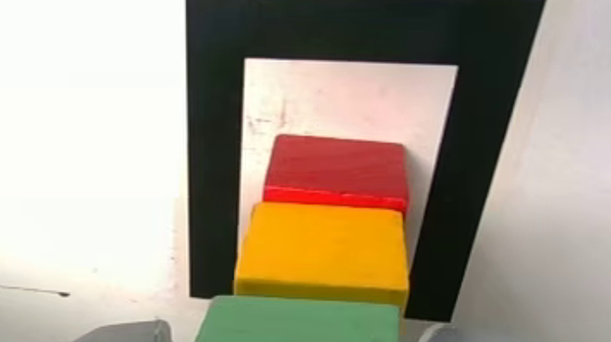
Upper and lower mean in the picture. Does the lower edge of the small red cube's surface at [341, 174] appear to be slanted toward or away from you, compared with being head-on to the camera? Toward me
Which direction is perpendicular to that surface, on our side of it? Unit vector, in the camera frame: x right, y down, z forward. (0.10, -0.91, -0.41)
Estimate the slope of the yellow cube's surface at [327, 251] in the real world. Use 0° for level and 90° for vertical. 89°
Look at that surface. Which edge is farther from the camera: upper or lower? The upper edge
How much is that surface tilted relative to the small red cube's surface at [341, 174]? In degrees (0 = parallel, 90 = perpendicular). 3°
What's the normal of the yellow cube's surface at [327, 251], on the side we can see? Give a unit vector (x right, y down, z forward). (0.06, -0.92, -0.38)
